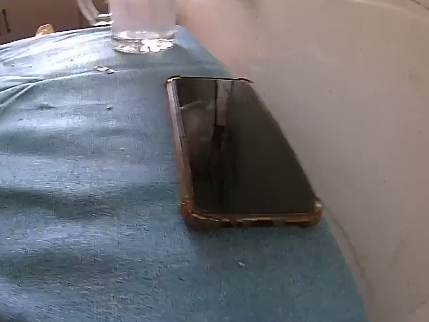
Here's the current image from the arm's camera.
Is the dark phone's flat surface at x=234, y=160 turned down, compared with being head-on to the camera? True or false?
False
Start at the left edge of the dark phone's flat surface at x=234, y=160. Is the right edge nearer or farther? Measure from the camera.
Farther
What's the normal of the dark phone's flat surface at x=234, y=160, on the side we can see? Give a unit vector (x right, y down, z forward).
[0.12, -0.75, -0.65]
